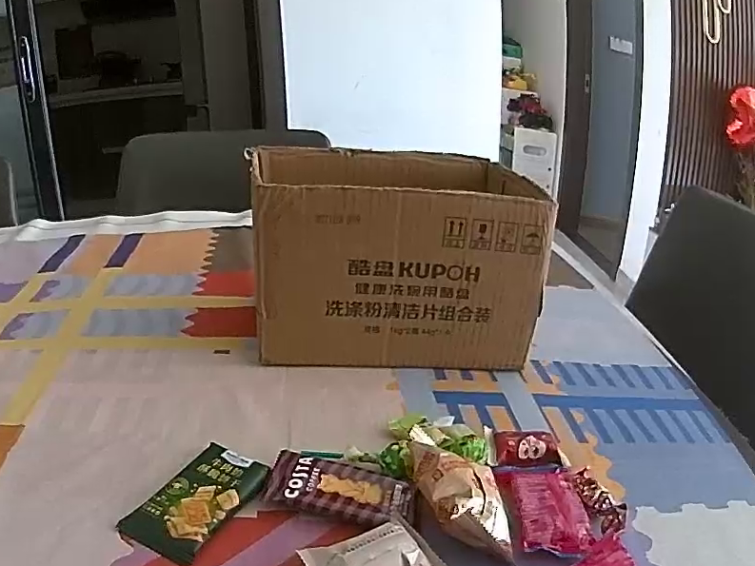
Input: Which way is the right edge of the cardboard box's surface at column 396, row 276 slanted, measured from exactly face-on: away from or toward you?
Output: Away from me
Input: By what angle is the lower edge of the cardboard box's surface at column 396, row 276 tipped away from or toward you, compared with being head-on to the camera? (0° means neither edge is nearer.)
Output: Away from me by 25°
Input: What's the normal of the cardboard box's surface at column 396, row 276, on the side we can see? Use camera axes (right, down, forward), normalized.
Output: (0.15, 0.42, -0.89)
